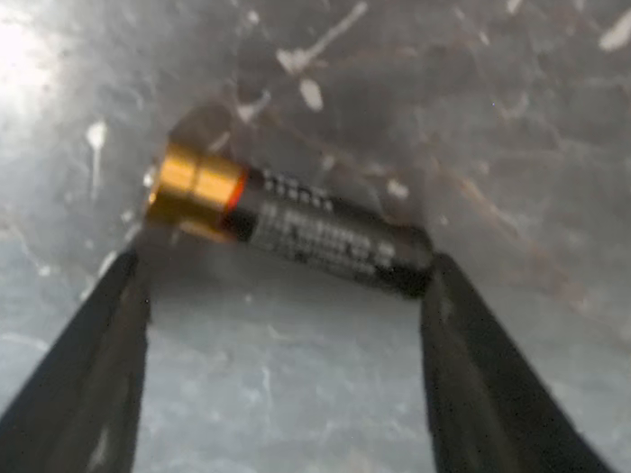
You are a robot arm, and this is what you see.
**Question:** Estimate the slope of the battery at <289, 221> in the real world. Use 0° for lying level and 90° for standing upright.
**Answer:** 2 degrees

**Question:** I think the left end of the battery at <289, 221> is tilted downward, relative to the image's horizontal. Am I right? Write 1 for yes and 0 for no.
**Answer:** 0

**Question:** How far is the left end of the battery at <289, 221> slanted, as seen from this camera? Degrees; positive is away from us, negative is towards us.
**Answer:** -16

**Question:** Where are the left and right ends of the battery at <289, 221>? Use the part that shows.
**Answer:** <155, 175> and <431, 271>

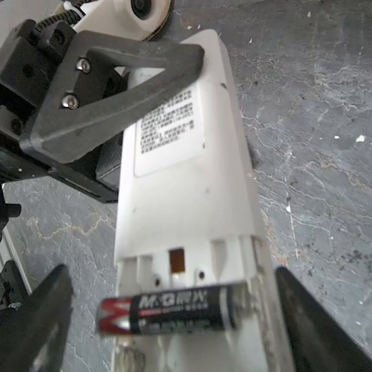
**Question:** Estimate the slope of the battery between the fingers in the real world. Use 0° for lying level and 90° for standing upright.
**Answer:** 16 degrees

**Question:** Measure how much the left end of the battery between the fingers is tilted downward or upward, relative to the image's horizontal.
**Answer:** 6 degrees down

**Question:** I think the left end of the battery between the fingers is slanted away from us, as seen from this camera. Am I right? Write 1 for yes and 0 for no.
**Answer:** 1

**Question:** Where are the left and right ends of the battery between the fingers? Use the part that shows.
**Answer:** <96, 320> and <251, 304>

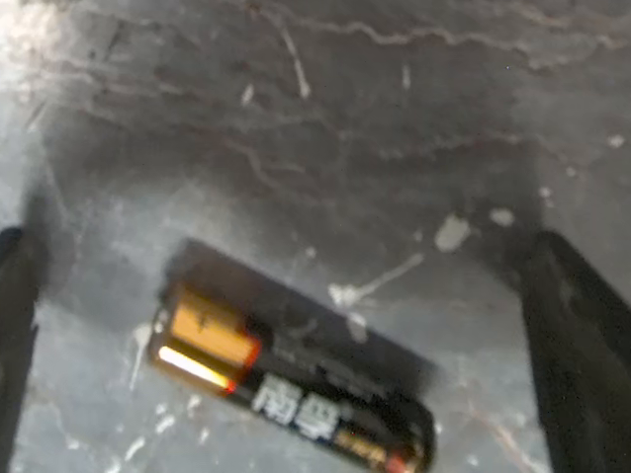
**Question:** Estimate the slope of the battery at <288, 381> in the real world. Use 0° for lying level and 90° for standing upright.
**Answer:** 1 degree

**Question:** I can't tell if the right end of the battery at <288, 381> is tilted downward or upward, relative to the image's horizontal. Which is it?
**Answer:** down

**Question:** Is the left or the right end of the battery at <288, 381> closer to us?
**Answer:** left

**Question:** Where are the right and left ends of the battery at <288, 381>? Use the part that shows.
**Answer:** <433, 446> and <155, 321>

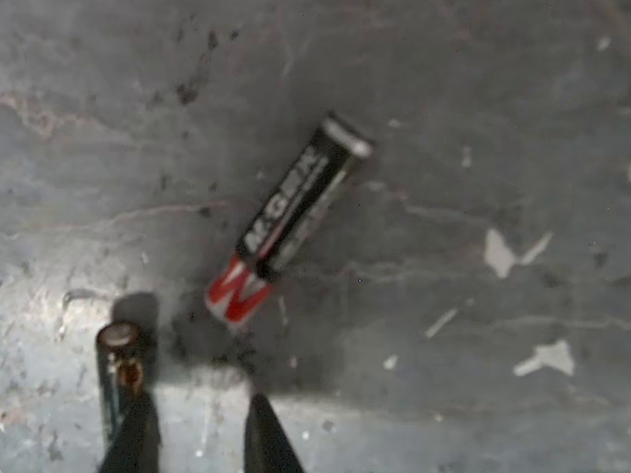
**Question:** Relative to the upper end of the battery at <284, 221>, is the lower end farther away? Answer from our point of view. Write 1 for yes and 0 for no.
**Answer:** 1

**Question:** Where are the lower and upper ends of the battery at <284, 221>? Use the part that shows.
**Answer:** <219, 320> and <348, 123>

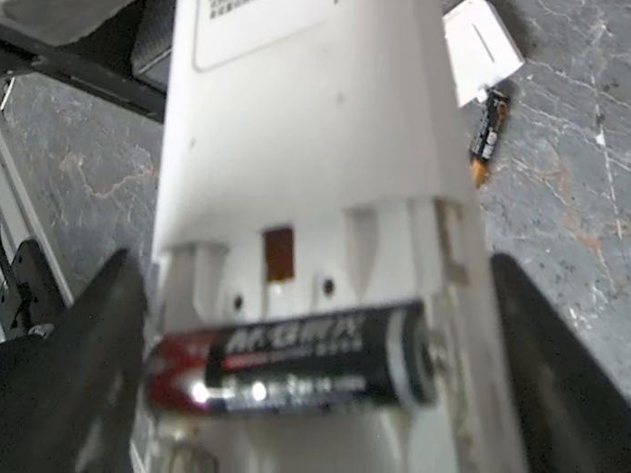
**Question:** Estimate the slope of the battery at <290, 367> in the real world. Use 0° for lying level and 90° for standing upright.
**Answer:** 11 degrees

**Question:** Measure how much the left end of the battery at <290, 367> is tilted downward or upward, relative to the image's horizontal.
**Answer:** 6 degrees down

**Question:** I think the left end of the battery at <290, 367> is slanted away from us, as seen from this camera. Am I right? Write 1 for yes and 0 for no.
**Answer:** 1

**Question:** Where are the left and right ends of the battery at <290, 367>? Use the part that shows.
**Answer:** <146, 381> and <429, 352>

